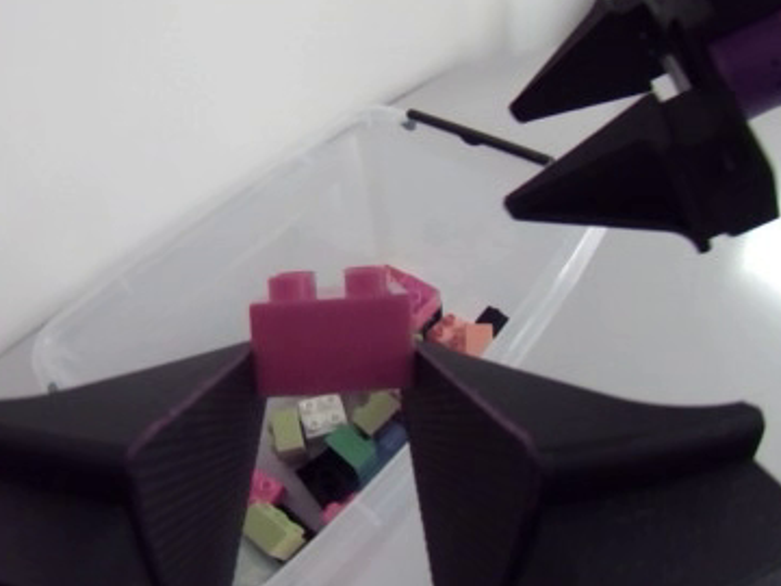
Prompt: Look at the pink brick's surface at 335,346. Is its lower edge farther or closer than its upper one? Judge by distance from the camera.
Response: farther

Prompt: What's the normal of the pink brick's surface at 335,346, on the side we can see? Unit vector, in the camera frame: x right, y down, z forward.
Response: [0.13, 0.11, -0.99]

